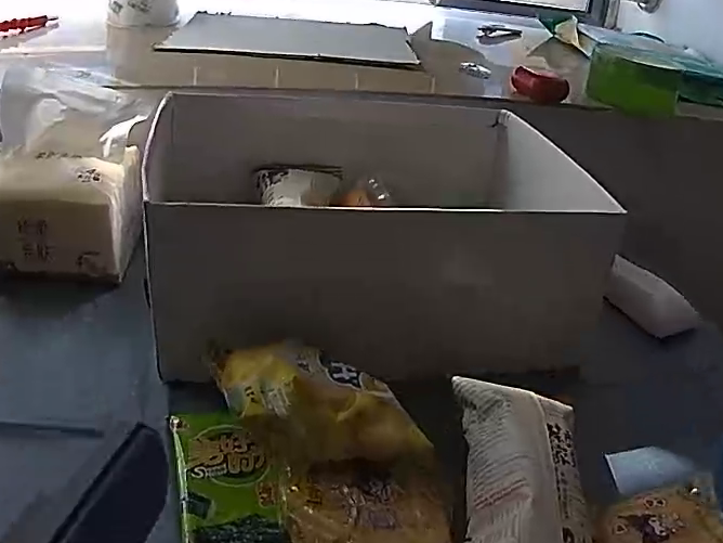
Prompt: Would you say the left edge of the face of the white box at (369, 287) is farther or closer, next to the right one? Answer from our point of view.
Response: closer

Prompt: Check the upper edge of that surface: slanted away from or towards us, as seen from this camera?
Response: towards

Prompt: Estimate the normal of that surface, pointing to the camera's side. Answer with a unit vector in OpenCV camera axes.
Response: x=0.16, y=0.52, z=-0.84

